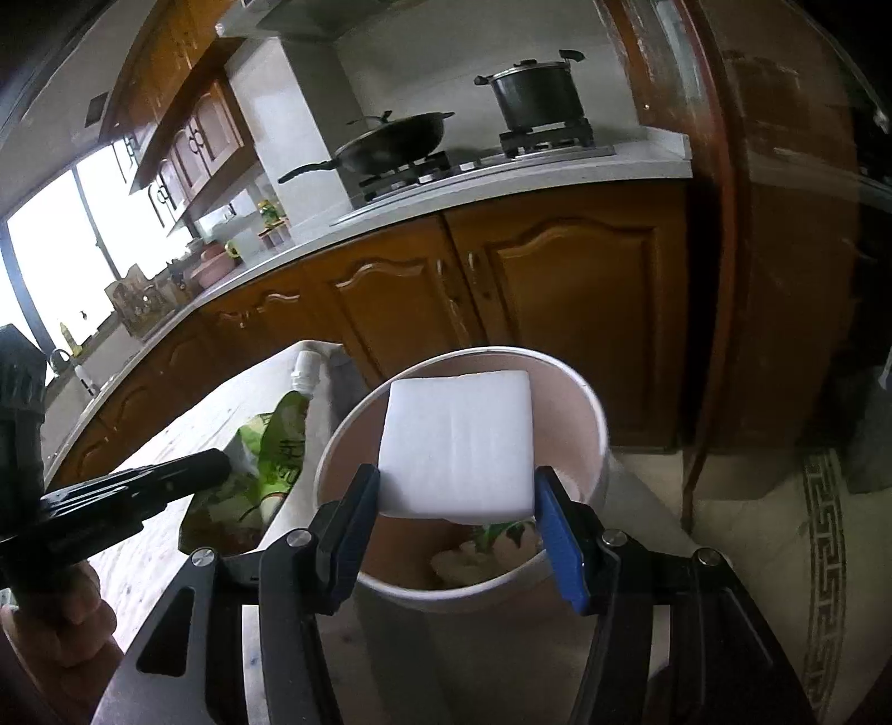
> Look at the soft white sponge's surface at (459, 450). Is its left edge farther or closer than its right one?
farther
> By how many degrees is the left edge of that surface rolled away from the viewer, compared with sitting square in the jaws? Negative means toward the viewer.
11
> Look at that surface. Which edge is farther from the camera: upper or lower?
upper
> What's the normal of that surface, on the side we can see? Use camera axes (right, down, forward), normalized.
[-0.20, -0.62, -0.76]
